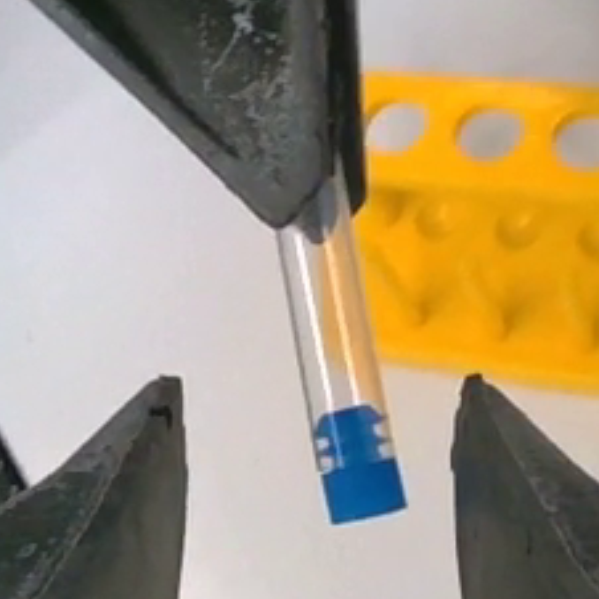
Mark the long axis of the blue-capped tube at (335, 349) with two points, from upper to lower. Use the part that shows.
(304, 181) and (367, 519)
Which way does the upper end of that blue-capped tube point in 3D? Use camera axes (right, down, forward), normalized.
[-0.18, -0.97, 0.16]
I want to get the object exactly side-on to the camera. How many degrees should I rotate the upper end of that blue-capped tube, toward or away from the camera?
turn it 6 deg toward the camera
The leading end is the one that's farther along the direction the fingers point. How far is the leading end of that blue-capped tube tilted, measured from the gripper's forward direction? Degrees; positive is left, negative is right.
12
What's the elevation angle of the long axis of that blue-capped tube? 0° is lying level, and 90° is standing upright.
15 deg
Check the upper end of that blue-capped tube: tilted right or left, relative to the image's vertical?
left
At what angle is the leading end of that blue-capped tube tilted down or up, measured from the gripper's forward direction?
29 deg up
